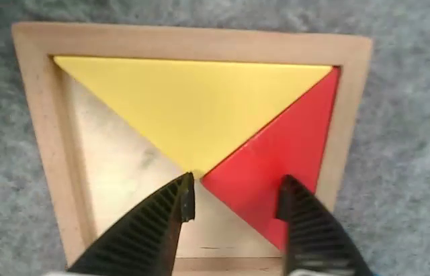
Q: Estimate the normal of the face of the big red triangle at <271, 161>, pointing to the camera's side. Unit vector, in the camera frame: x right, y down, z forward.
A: (0.11, 0.44, -0.89)
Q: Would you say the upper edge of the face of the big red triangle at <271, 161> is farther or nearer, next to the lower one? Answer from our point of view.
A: nearer
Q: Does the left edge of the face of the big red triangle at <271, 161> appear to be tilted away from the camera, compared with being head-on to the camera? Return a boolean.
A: false
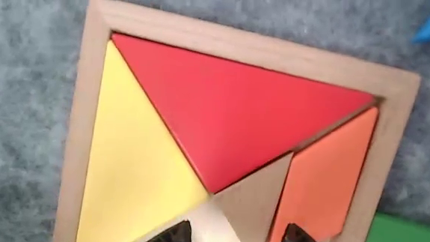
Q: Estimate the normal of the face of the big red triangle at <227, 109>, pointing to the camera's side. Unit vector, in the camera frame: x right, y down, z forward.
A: (-0.07, 0.03, -1.00)
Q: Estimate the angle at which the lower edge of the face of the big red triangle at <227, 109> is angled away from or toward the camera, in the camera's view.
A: 0°
